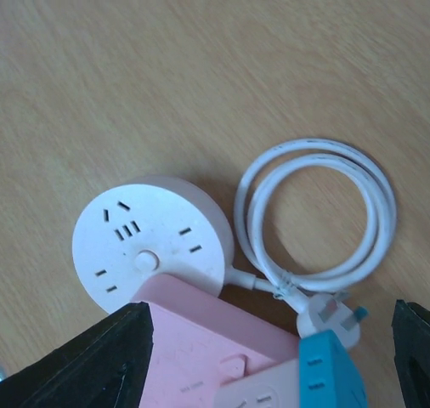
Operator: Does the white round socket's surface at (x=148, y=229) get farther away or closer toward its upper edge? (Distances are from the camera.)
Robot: closer
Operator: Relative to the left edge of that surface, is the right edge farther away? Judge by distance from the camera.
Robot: no
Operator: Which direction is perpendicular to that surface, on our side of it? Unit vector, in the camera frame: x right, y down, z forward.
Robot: [-0.23, 0.26, -0.94]
